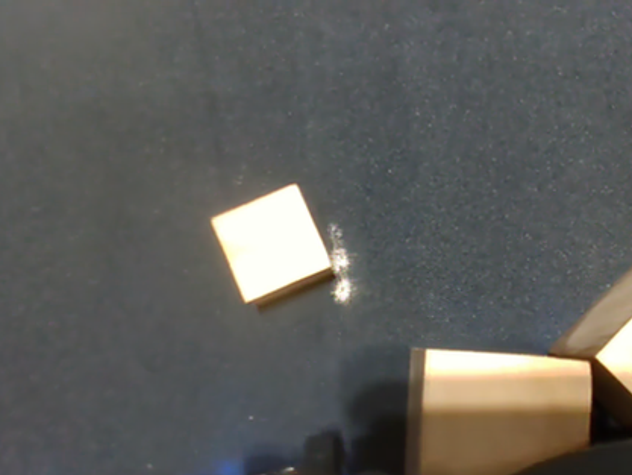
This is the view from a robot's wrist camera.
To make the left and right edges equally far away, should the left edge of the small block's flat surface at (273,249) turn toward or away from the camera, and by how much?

Turn it toward the camera by 7°

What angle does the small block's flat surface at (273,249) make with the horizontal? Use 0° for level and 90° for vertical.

1°

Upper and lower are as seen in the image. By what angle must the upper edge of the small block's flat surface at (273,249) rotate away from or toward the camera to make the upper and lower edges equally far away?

Turn it toward the camera by 7°

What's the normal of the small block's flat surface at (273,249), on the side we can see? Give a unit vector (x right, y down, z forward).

[-0.06, -0.13, -0.99]

